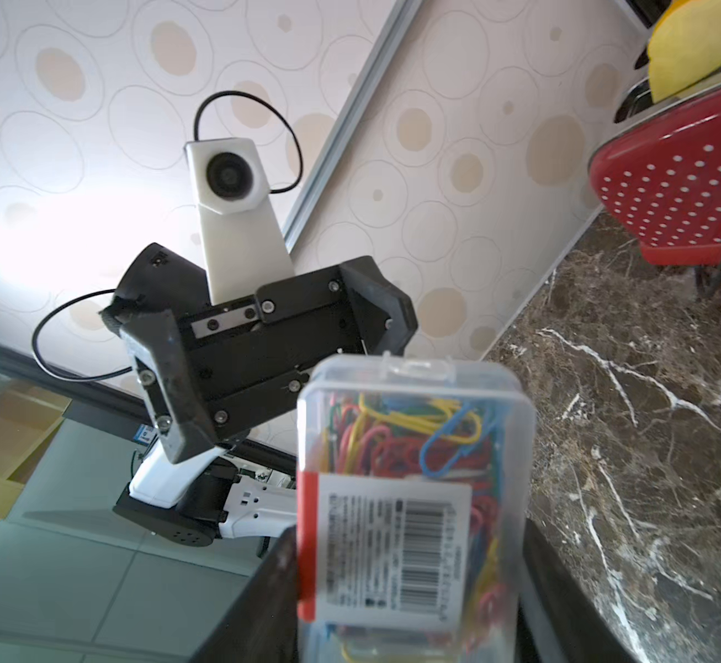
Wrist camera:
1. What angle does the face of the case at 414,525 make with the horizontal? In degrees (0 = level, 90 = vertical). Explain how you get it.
Normal (right, down, forward): [-0.12, 0.06, -0.99]
Up: [-0.86, -0.44, -0.26]
Result: 71 degrees
